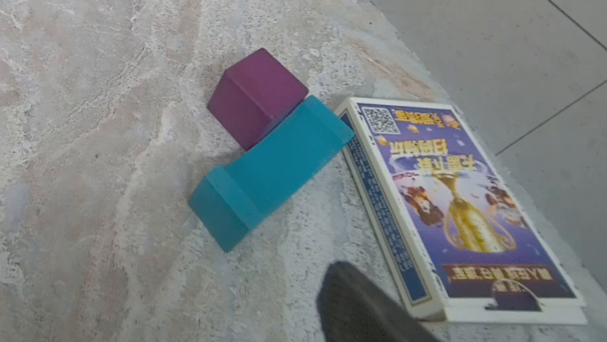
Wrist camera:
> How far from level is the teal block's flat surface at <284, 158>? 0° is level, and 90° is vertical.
5 degrees
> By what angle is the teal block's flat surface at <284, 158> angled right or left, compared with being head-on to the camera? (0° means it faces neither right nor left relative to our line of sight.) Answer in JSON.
{"direction": "right", "degrees": 24}
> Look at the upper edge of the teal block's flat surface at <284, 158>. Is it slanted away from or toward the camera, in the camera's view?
Away
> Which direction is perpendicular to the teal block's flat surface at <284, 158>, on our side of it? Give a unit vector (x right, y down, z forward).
[0.38, -0.45, -0.81]
